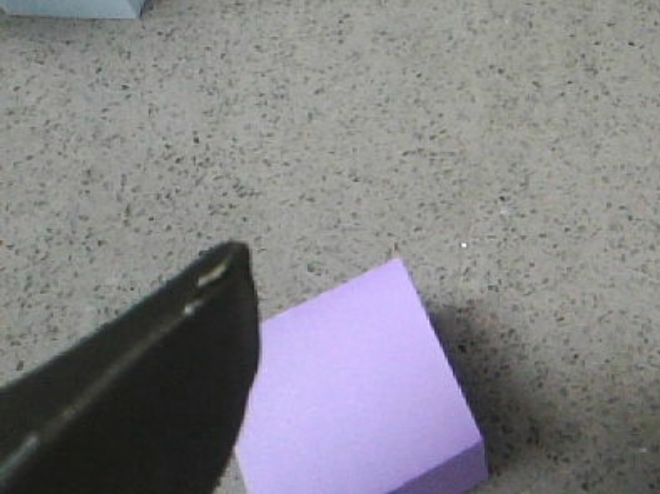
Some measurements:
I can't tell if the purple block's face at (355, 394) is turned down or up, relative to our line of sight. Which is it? up
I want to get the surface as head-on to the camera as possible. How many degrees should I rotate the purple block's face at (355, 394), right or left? turn it 9 degrees right
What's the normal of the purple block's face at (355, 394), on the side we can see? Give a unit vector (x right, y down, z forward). [-0.18, -0.38, -0.91]
